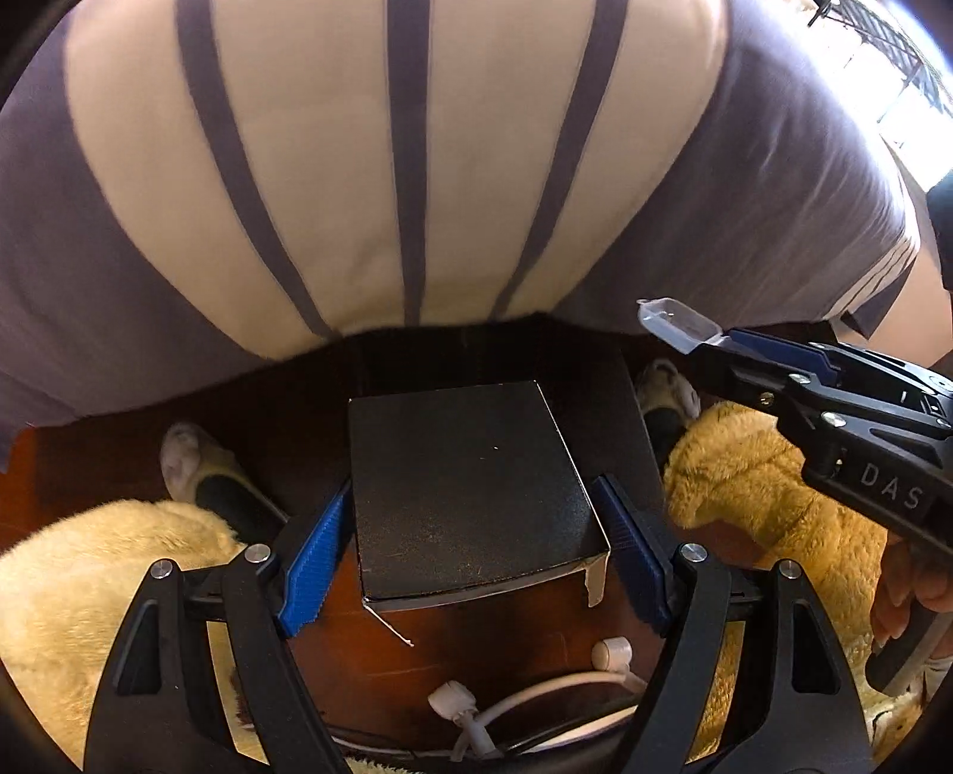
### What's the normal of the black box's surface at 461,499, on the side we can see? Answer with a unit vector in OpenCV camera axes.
(0.07, -0.67, -0.74)

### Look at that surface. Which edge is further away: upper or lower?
The upper edge.

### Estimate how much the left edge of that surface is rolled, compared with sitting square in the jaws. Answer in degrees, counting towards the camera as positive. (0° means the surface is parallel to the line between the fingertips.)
3

